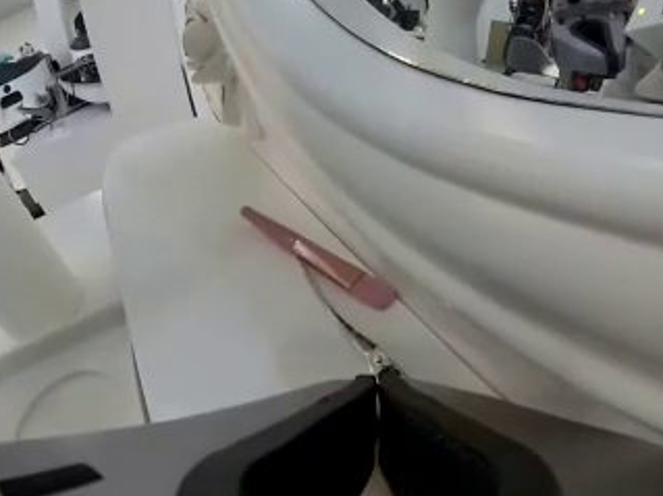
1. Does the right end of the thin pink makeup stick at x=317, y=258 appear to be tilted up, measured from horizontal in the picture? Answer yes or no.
no
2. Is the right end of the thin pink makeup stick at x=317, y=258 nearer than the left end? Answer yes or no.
yes
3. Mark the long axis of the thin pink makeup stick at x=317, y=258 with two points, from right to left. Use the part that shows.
x=394, y=304 and x=241, y=210
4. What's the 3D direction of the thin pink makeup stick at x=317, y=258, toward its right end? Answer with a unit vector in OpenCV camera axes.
x=0.74, y=0.43, z=-0.51
